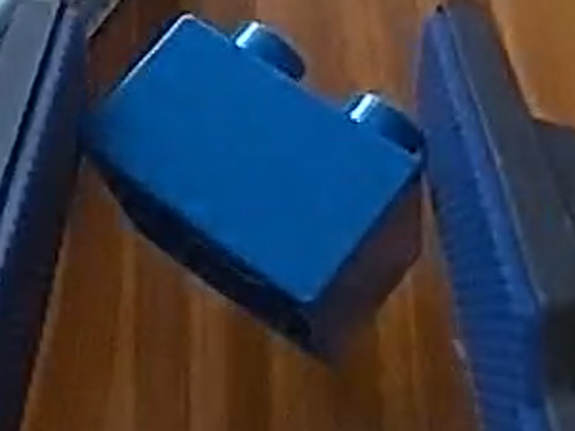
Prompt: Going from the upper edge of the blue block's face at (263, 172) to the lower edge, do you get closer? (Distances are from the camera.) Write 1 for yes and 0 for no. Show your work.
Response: Normal (right, down, forward): x=-0.06, y=-0.30, z=-0.95
Result: 1

